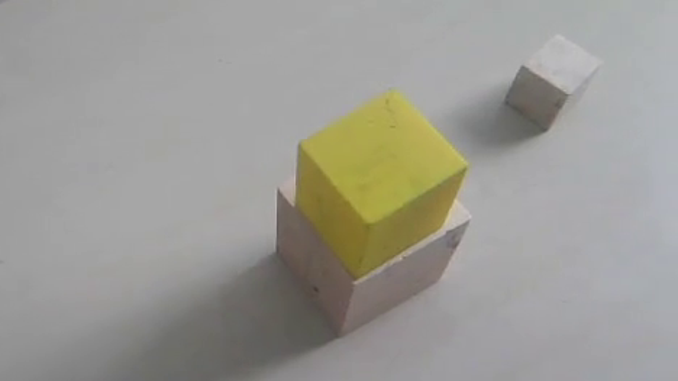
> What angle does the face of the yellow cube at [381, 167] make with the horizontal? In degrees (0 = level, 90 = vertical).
2°
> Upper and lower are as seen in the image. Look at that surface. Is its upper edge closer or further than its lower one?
further
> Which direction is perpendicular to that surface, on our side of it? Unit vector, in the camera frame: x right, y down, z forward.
[0.06, -0.53, -0.85]
